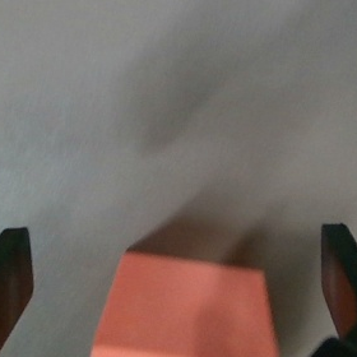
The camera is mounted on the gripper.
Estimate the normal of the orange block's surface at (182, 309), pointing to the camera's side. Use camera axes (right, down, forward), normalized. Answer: x=0.12, y=-0.94, z=-0.33
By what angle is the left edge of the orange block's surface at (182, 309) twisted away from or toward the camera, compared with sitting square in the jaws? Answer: toward the camera by 9 deg
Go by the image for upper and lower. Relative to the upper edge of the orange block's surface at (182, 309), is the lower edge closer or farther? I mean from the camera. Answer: closer
